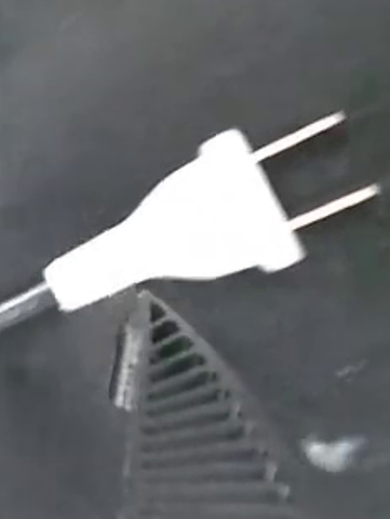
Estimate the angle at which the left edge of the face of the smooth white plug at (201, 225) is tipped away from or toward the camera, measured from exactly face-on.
6 deg away from the camera

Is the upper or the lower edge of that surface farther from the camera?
The lower edge

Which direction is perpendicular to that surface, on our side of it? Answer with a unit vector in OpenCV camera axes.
x=-0.11, y=0.25, z=-0.96

